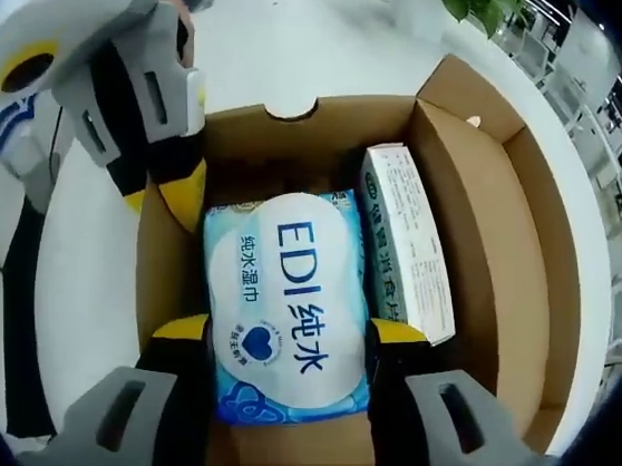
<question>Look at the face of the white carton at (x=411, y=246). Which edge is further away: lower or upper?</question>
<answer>Upper</answer>
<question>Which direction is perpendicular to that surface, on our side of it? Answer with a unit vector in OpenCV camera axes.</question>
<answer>(-0.02, -0.30, -0.95)</answer>
